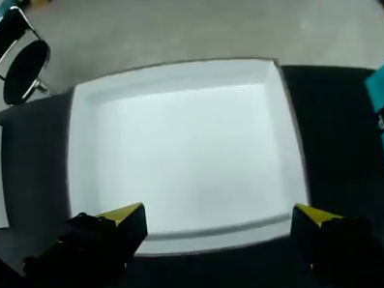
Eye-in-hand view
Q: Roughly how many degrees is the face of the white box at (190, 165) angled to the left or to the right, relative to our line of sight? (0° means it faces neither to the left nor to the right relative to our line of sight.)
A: to the left by 4°
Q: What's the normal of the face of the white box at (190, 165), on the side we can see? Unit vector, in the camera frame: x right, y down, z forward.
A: x=-0.06, y=-0.21, z=-0.98
